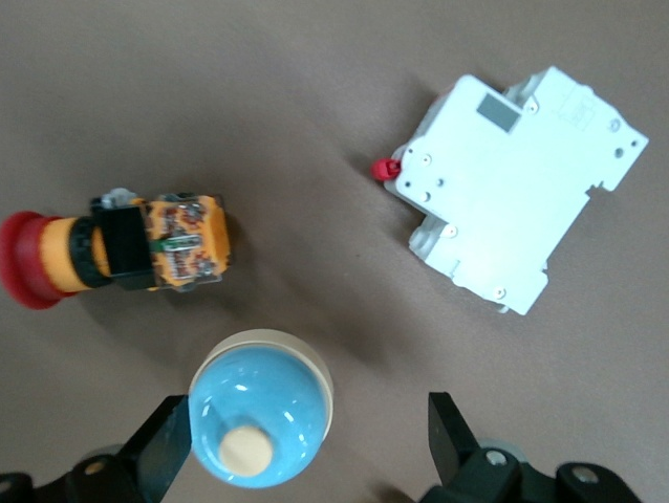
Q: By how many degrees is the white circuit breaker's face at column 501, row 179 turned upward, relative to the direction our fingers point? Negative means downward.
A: -3
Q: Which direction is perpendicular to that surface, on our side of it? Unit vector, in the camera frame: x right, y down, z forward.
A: (0.00, 0.17, -0.99)
